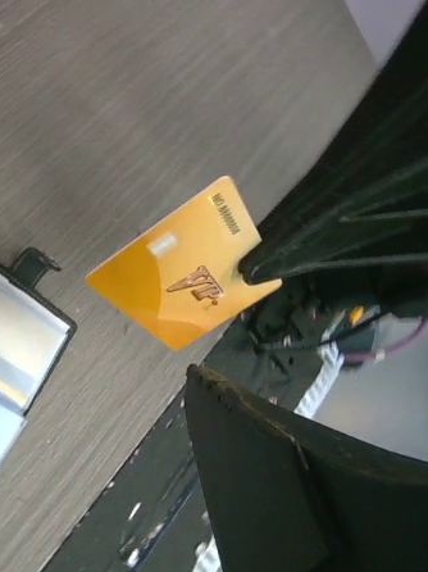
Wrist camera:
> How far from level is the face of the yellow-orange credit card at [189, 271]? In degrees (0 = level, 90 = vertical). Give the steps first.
Normal (right, down, forward): [0.46, 0.67, -0.58]
Up: [0.69, -0.09, -0.72]
Result: 48 deg
